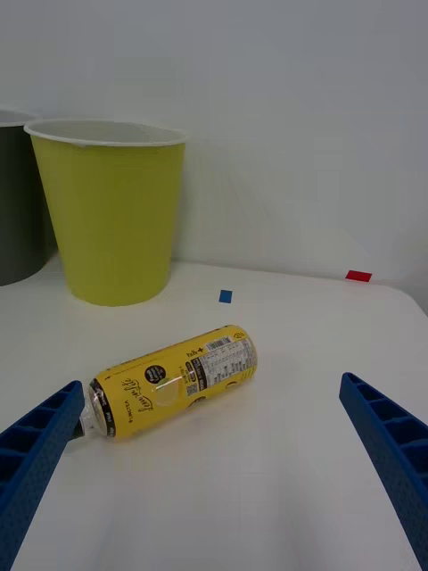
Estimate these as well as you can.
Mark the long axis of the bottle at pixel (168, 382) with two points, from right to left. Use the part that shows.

(253, 344) and (75, 423)

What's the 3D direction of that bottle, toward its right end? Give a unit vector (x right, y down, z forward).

x=0.81, y=-0.25, z=0.52

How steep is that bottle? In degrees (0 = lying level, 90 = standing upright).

2°.

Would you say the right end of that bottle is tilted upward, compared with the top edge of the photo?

Yes.

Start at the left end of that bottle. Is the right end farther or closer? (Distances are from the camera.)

Farther.

